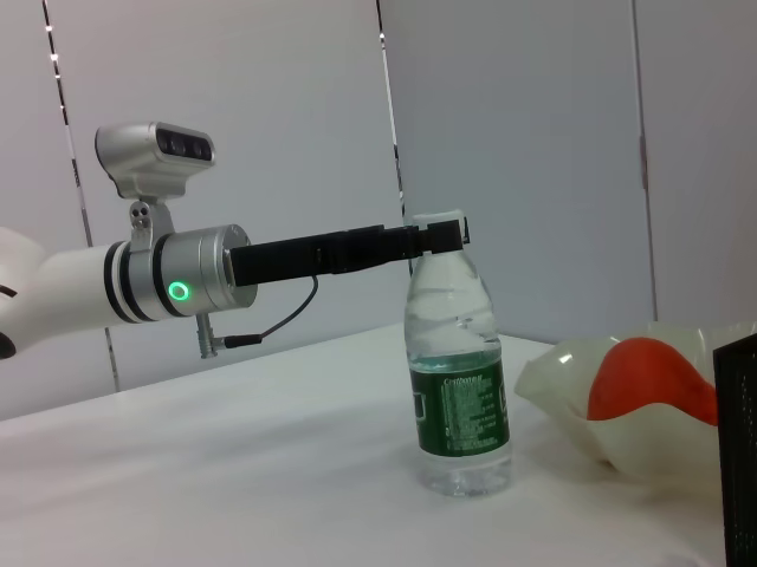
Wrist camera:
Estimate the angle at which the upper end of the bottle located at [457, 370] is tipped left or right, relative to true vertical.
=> right by 1 degree
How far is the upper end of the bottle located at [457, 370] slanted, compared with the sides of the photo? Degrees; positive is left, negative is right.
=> 6
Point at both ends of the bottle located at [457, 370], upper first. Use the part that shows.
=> [445, 252] and [470, 496]
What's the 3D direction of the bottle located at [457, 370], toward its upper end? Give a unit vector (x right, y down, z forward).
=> (-0.11, -0.99, -0.06)
